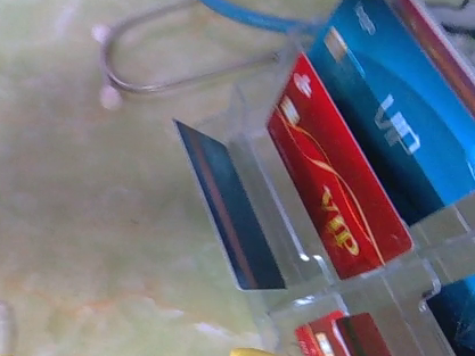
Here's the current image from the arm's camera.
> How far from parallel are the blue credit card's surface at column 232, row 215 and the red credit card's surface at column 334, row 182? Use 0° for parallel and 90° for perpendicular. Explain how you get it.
Normal (right, down, forward): (0.83, -0.48, -0.30)
Other normal: (-0.90, 0.24, -0.37)
Result: 41 degrees
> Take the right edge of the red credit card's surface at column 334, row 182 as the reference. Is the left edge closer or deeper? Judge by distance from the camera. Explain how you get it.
Normal (right, down, forward): (-0.90, 0.24, -0.37)
Result: Deeper
